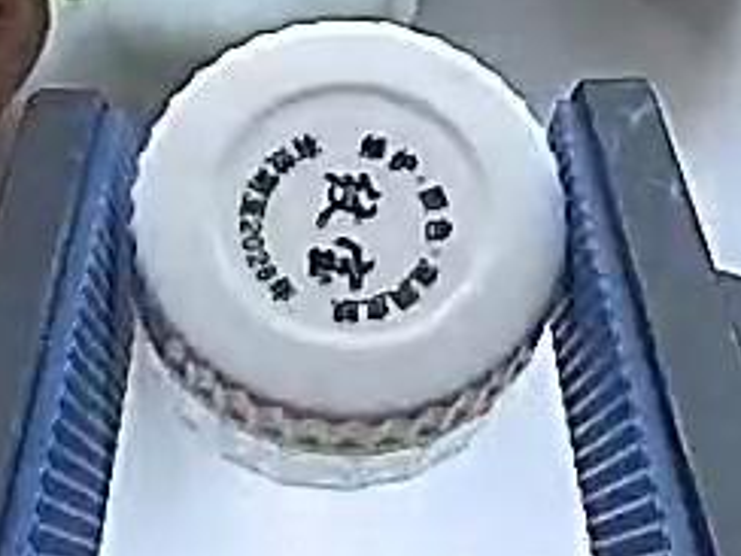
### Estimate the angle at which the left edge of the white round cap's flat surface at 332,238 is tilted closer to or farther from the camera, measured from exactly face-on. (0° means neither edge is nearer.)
closer by 4°

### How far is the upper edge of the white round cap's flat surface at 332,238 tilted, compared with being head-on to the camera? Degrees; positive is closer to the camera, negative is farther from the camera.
-18

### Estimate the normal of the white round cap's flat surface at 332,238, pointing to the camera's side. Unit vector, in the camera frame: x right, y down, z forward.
x=0.09, y=-0.28, z=-0.96

